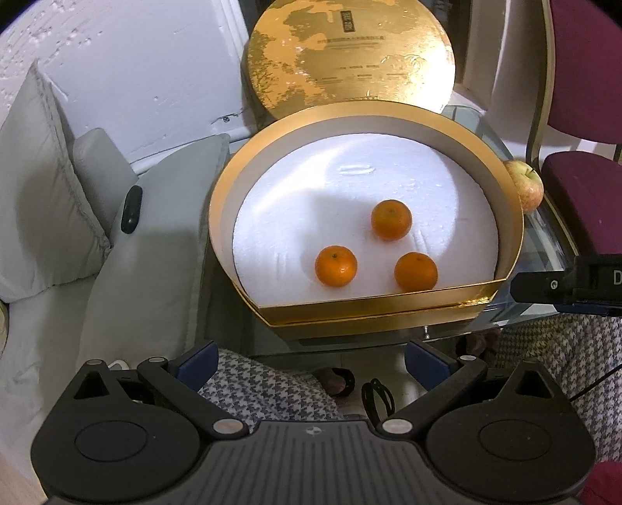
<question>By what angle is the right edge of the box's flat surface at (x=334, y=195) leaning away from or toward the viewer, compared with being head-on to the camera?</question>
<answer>Toward by 7°</answer>
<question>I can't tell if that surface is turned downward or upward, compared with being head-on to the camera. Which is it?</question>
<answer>Up</answer>
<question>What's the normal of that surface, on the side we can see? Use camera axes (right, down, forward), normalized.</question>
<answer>[-0.16, -0.52, -0.84]</answer>
